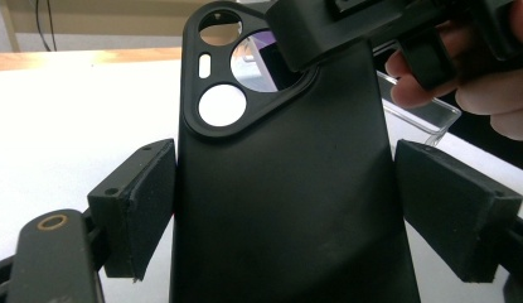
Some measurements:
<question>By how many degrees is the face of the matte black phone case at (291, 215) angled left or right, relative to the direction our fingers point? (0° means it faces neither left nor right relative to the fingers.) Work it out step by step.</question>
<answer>Normal (right, down, forward): (-0.04, -0.22, -0.97)
Fingers: (-0.02, -0.30, 0.95)
Result: left by 4°</answer>
